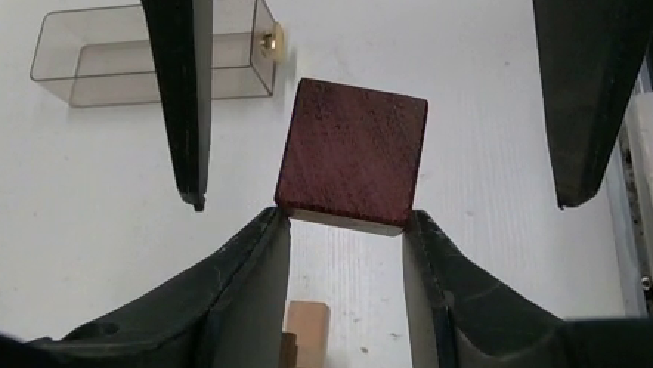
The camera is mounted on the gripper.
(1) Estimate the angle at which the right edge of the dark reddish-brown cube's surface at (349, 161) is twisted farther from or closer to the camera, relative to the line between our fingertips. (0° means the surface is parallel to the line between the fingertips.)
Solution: 0 degrees.
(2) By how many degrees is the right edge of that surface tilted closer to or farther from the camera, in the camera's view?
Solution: Closer to the camera by 2 degrees.
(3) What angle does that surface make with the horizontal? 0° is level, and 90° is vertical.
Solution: 12 degrees.
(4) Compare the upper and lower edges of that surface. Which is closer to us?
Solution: The lower edge.
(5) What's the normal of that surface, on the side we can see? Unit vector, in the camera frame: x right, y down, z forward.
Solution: (-0.08, -0.16, -0.98)
